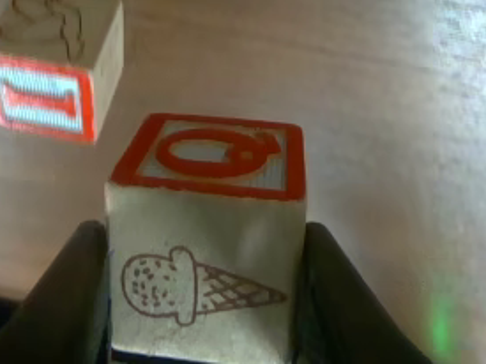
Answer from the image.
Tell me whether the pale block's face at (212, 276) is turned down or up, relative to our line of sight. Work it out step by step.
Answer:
Normal (right, down, forward): x=-0.03, y=0.40, z=-0.92
Result: Down
